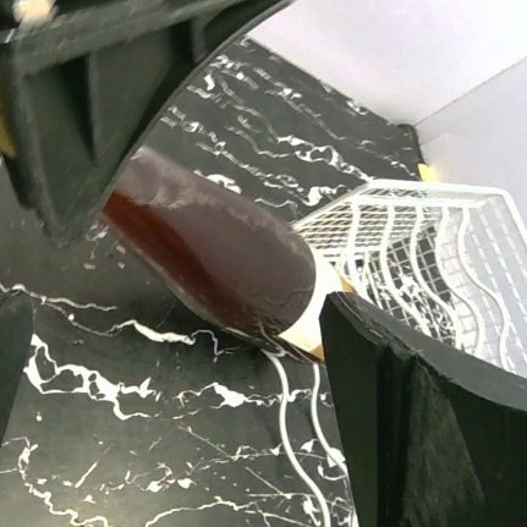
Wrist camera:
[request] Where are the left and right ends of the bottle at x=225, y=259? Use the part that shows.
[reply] x=116, y=176 and x=335, y=344
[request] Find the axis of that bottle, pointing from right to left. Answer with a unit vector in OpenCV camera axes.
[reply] [-0.62, -0.50, -0.60]
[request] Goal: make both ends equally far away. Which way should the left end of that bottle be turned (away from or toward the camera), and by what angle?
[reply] Turn it 36° away from the camera
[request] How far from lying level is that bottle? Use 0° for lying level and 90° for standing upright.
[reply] 9°
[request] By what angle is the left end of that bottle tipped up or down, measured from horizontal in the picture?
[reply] 37° up
